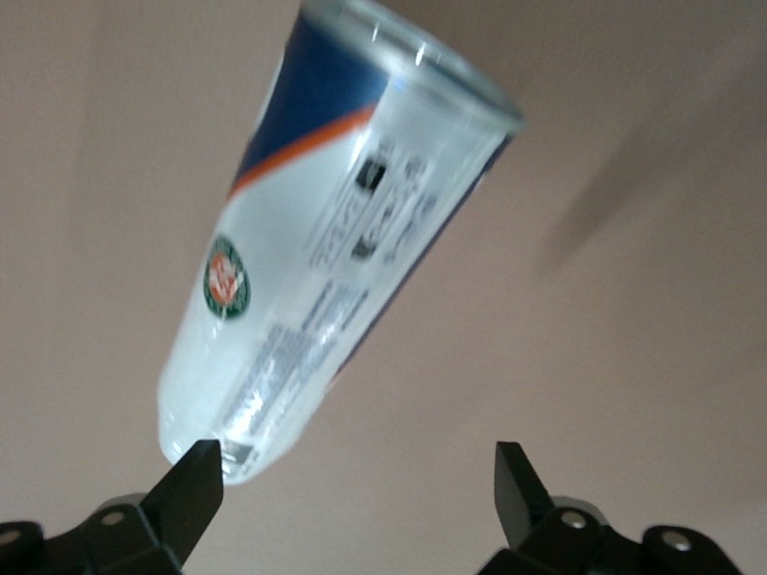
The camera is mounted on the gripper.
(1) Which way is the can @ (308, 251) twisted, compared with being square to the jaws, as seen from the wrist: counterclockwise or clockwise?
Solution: Clockwise
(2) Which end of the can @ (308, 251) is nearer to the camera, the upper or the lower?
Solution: The upper end
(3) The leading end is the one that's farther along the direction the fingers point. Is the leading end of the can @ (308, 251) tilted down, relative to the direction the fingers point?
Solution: Yes
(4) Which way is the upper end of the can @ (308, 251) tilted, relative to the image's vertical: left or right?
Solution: Right
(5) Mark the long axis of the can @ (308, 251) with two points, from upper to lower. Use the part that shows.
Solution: (421, 30) and (197, 471)
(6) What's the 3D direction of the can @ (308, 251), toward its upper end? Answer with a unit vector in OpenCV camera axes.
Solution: x=0.47, y=-0.71, z=-0.53
